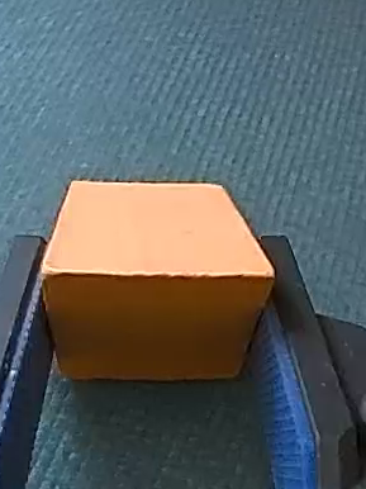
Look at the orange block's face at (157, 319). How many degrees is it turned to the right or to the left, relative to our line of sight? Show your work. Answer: Normal (right, down, forward): x=0.00, y=0.79, z=-0.61
Result: Left by 2 deg.
